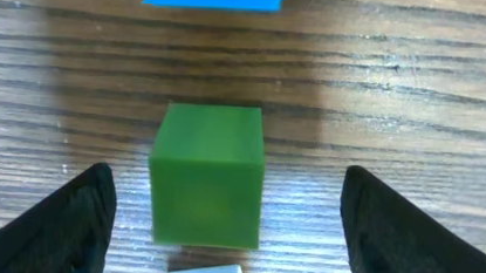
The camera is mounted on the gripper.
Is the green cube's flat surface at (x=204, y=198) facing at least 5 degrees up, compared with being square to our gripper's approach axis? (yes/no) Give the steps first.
Normal (right, down, forward): (-0.03, 0.43, -0.90)
Fingers: (-0.02, -0.62, 0.78)
Result: yes

